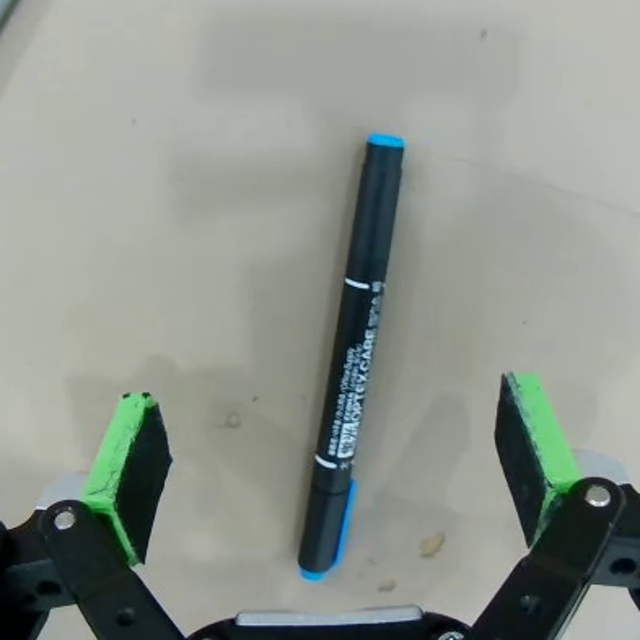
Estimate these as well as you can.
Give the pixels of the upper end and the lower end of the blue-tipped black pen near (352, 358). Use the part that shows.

(386, 135) and (314, 579)

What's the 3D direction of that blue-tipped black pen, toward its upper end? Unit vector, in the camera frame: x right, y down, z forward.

x=0.13, y=-0.94, z=-0.32

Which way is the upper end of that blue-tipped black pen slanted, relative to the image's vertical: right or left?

right

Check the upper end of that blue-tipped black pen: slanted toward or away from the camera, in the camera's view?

toward the camera

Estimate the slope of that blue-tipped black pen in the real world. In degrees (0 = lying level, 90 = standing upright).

1 degree

